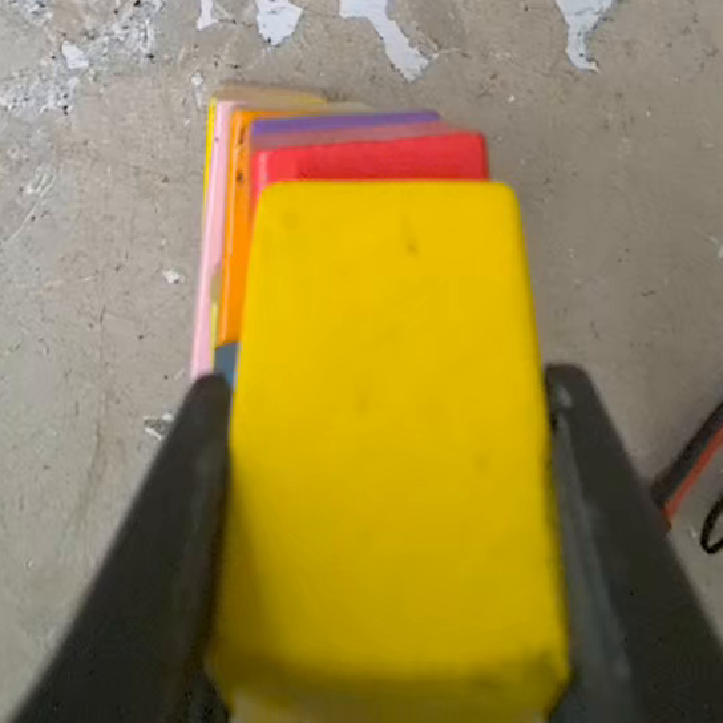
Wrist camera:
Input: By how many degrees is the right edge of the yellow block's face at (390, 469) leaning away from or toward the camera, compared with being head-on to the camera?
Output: Away from the camera by 2 degrees
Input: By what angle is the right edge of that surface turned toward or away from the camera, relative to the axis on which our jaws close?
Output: Away from the camera by 1 degree
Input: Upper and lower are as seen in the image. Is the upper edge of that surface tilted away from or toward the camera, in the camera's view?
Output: Away from the camera
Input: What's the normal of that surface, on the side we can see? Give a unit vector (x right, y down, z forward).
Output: (0.02, -0.36, -0.93)
